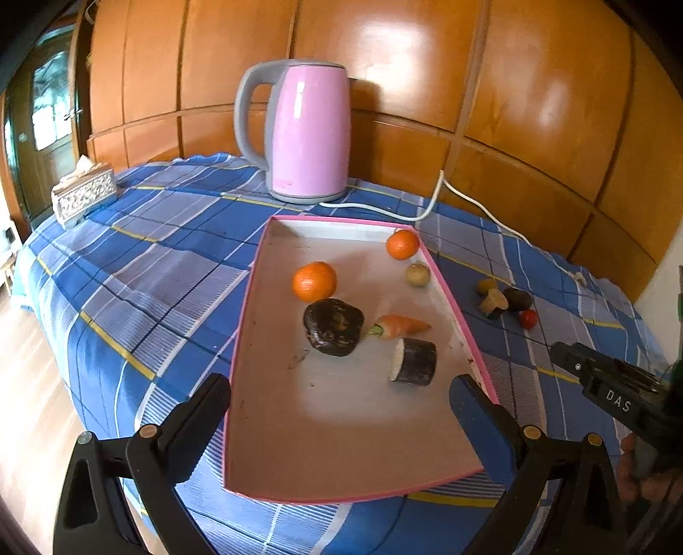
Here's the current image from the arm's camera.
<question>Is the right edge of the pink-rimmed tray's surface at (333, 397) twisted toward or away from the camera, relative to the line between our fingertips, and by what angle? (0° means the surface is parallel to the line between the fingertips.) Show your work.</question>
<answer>Normal (right, down, forward): x=0.12, y=-0.76, z=-0.63
Line between the fingertips: x=1.00, y=0.01, z=0.02
Result: away from the camera by 6°</answer>
